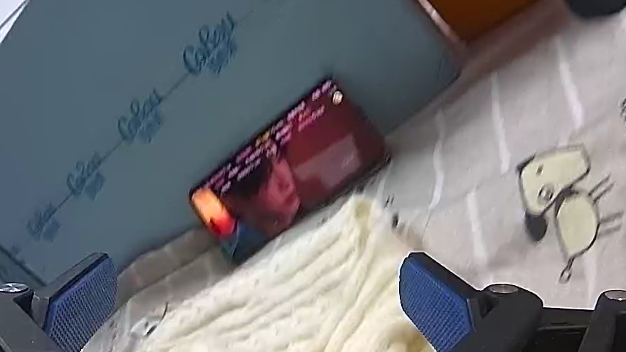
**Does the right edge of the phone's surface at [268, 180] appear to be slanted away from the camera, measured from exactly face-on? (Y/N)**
N

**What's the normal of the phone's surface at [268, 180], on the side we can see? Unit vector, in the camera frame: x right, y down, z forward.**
(-0.43, 0.05, -0.90)

